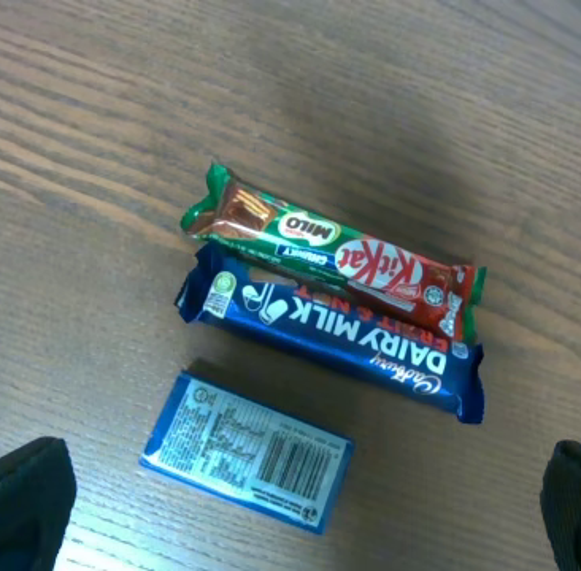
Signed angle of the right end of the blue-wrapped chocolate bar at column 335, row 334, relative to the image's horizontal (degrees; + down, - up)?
21
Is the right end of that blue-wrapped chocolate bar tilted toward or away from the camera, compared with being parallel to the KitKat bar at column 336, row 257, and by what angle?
1 degree away
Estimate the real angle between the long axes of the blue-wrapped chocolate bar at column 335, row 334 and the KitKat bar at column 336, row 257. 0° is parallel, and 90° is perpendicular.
1 degree
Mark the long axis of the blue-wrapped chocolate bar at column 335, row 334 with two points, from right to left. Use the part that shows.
column 491, row 393 and column 186, row 277
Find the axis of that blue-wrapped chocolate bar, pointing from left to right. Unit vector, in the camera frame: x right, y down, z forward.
(0.93, 0.36, 0.04)
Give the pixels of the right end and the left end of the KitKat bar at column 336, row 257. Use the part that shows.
column 484, row 317 and column 190, row 197
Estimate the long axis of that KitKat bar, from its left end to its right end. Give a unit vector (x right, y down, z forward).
(0.93, 0.37, 0.03)
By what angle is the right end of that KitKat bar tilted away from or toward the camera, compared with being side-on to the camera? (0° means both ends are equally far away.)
5 degrees away
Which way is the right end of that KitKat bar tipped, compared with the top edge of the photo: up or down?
down
